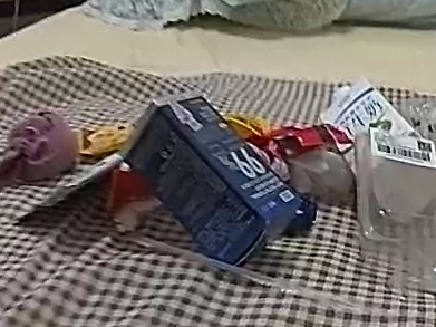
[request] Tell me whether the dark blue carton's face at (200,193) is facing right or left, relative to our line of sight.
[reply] Left
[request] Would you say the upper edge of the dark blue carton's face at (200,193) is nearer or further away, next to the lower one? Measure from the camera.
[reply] Nearer
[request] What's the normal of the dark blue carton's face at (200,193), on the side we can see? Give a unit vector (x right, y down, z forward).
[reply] x=-0.52, y=0.18, z=-0.84
